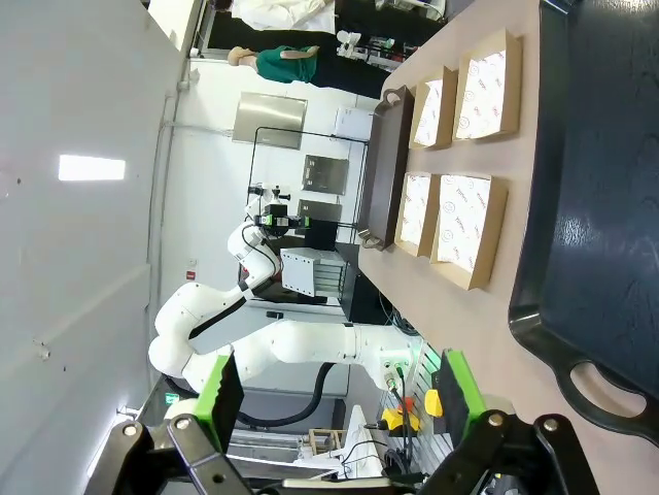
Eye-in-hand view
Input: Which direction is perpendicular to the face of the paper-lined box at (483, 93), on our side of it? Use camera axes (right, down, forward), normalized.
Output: (-0.98, -0.09, -0.16)
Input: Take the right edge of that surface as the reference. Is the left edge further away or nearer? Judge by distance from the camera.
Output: Further away
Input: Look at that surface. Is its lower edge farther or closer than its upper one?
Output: Closer
